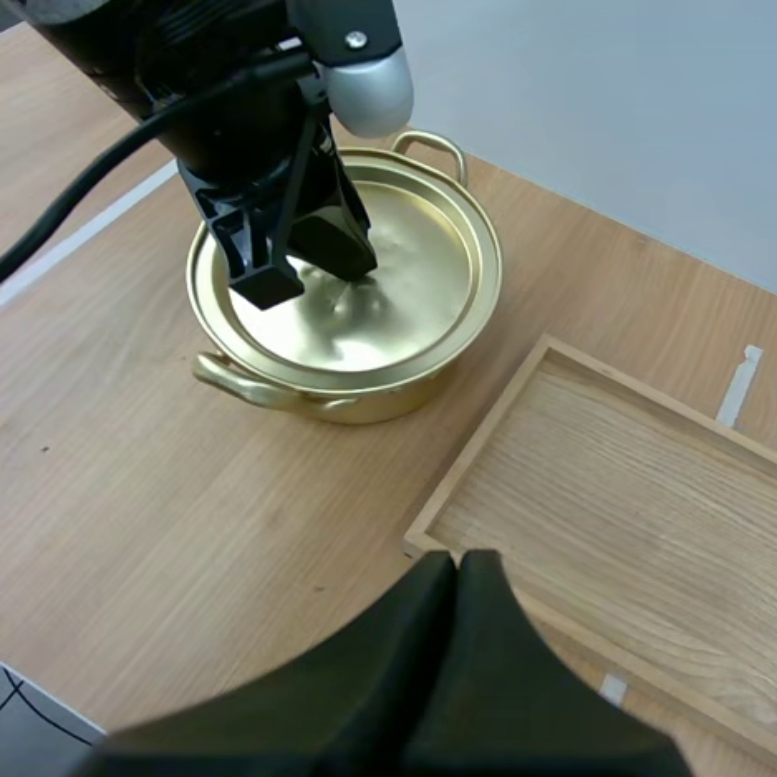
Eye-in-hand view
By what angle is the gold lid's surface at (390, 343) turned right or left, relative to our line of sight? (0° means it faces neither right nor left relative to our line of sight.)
4 degrees left

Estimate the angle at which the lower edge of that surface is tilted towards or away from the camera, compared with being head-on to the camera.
35 degrees towards

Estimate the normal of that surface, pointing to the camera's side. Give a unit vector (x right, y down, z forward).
(-0.06, -0.52, -0.85)

